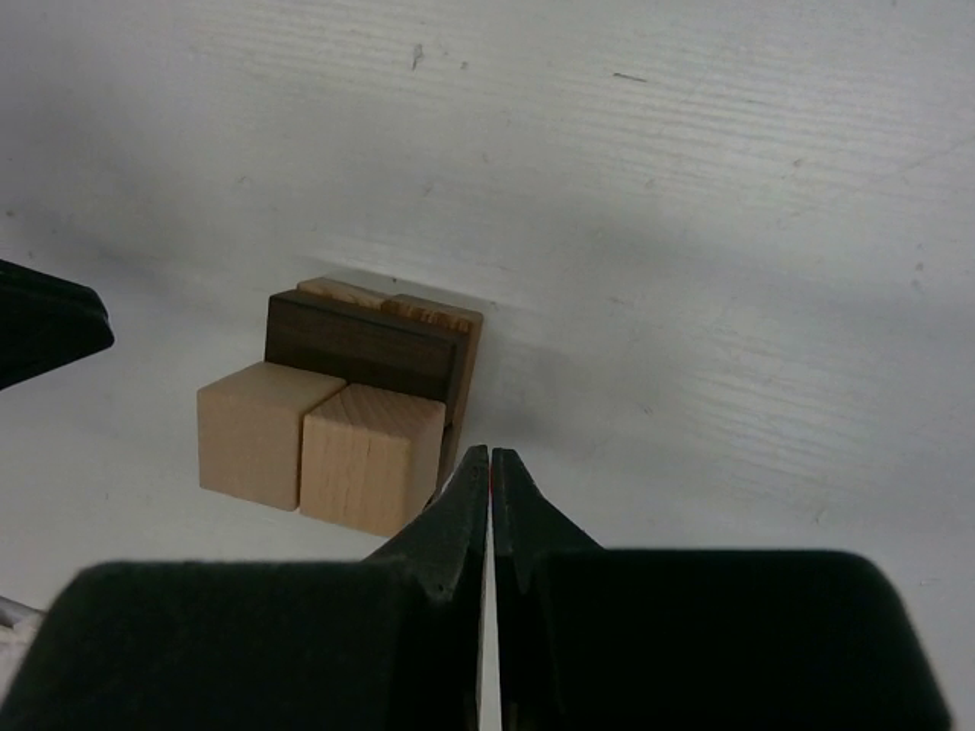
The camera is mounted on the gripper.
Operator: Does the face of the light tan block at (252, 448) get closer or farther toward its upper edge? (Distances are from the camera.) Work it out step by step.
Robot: Normal (right, down, forward): [-0.27, 0.24, -0.93]
Result: closer
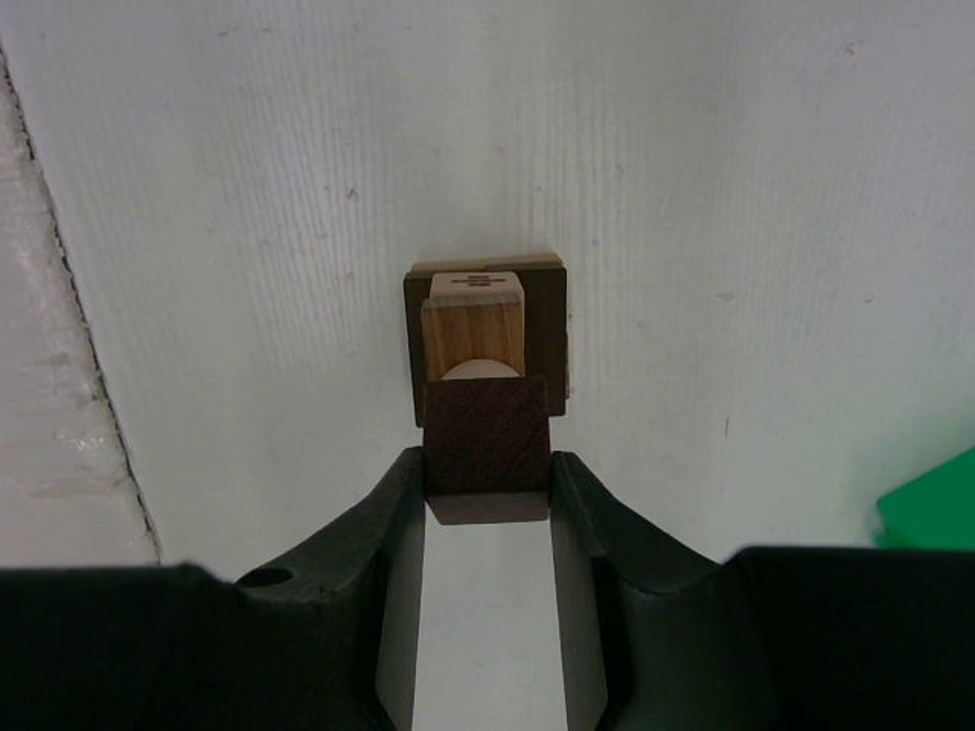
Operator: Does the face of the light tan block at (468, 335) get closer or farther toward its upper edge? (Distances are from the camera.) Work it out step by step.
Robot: Normal (right, down, forward): [0.06, 0.34, -0.94]
Result: closer
